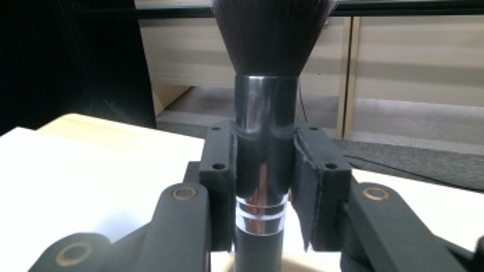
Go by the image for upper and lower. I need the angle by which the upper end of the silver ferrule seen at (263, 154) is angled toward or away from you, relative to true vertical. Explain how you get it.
Ends: upper (267, 76); lower (259, 235)
Axis, lower to upper (right, down, forward): x=0.02, y=-0.93, z=-0.37
Up: x=-0.06, y=-0.85, z=-0.52
Result: 10 deg away from me.
